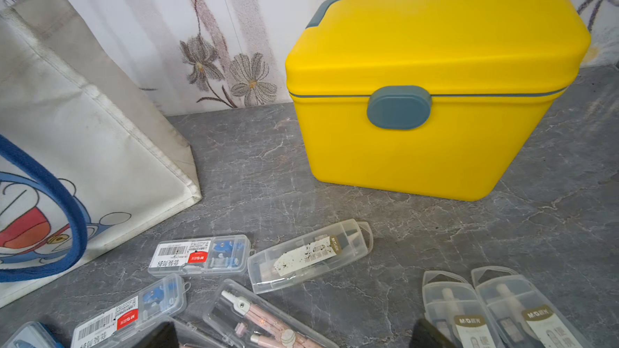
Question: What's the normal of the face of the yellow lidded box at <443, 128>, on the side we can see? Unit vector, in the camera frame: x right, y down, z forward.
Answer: (-0.25, 0.76, -0.60)

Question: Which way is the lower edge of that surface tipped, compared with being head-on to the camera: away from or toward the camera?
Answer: Away

